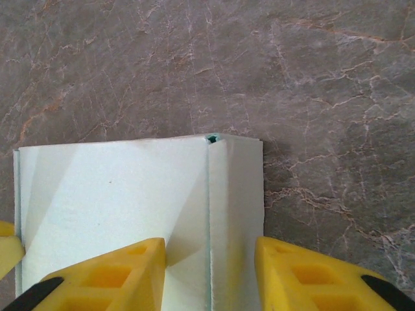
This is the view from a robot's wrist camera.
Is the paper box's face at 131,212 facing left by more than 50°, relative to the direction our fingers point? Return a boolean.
false

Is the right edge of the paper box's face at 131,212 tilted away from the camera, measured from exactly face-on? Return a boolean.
false

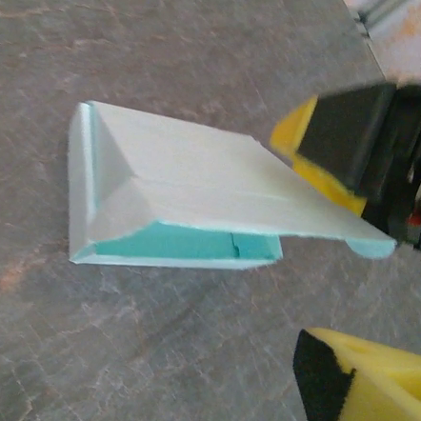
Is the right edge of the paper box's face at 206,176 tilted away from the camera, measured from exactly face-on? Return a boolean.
true

